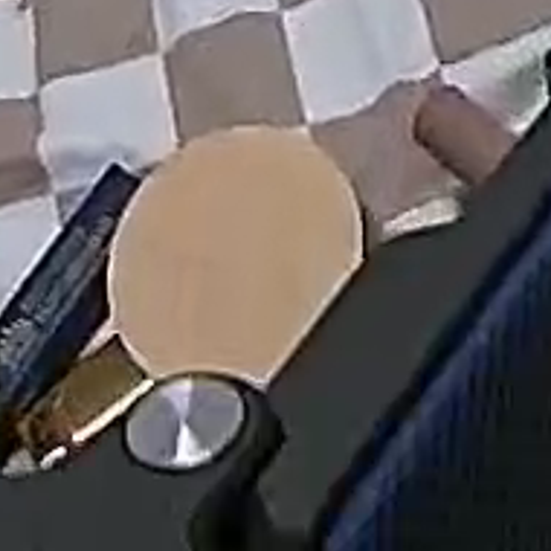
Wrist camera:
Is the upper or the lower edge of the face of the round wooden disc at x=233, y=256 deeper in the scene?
Upper
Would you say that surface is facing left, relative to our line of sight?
Yes
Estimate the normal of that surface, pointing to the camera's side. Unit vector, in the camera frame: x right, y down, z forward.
x=-0.44, y=-0.44, z=-0.78
